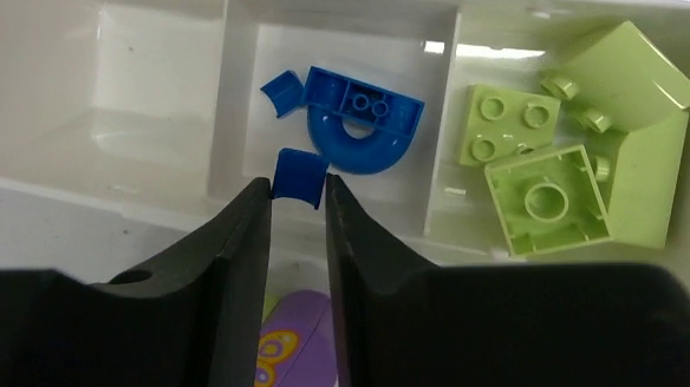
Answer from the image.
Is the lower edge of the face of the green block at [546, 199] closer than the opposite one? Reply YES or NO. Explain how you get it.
Normal (right, down, forward): (-0.29, 0.20, -0.94)
Result: NO
